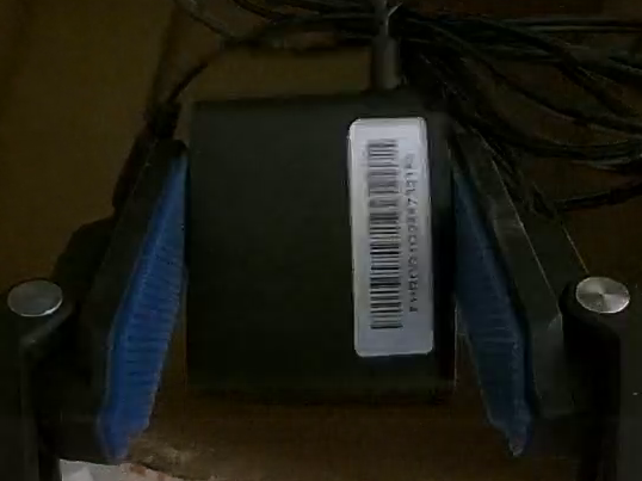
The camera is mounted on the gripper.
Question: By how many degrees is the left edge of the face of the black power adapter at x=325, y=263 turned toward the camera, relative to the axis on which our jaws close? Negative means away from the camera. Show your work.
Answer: Normal (right, down, forward): x=-0.07, y=-0.01, z=-1.00
Line between the fingertips: x=1.00, y=0.00, z=0.01
Result: -5

